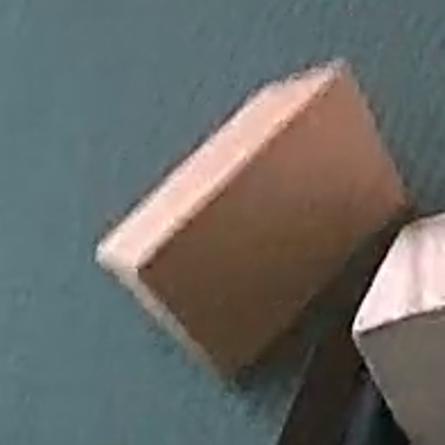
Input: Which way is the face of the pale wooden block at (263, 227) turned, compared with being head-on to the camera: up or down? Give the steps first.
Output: Normal (right, down, forward): [0.57, 0.52, -0.64]
Result: down
